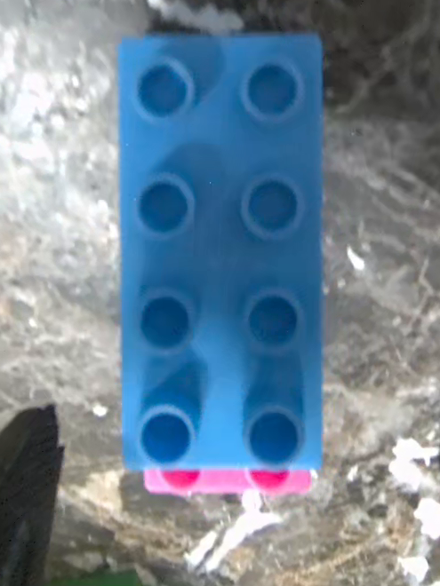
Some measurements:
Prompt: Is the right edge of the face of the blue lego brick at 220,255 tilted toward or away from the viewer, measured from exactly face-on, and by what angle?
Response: 0 deg.

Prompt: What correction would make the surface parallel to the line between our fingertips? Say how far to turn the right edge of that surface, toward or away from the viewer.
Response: Turn it 2 deg toward the viewer.

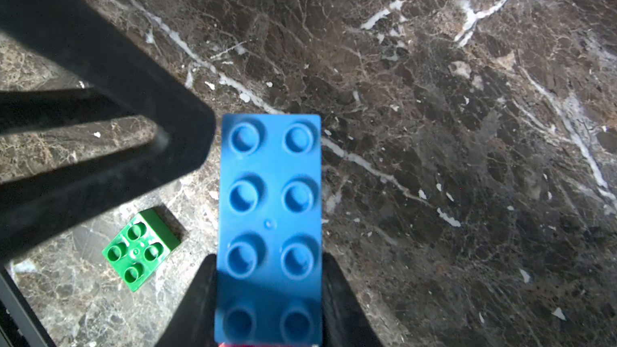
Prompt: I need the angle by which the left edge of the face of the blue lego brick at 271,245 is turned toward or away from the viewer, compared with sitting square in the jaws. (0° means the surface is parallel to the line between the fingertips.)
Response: 3 deg away.

